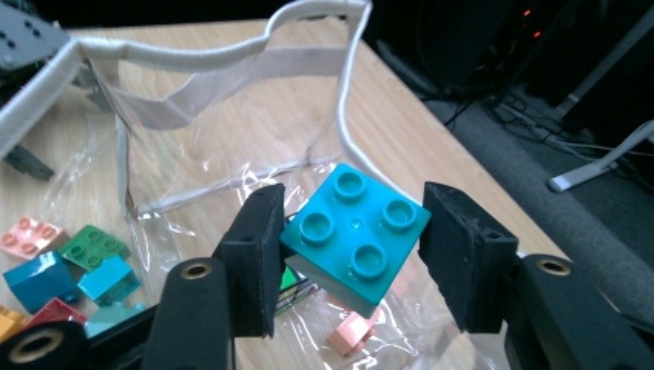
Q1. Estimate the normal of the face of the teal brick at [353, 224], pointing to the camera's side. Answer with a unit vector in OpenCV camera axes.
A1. x=0.02, y=-0.49, z=-0.87

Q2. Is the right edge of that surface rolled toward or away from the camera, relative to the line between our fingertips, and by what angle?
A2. 0 degrees

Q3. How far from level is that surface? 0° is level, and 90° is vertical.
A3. 14 degrees

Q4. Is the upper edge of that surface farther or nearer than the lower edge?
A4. Farther

